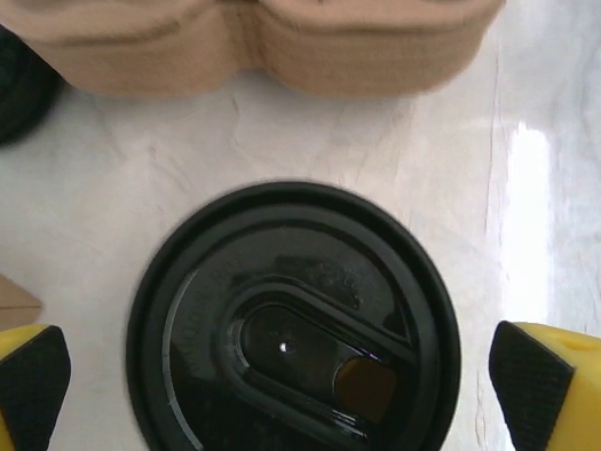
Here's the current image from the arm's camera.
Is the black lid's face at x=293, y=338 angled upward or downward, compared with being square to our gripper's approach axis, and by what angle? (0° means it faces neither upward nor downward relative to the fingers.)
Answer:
39° up
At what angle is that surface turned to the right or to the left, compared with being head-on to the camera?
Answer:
1° left
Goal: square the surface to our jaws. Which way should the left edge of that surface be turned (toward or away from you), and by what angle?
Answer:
turn it 3° toward me
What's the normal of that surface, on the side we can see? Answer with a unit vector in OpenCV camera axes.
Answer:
[0.00, -0.12, -0.99]
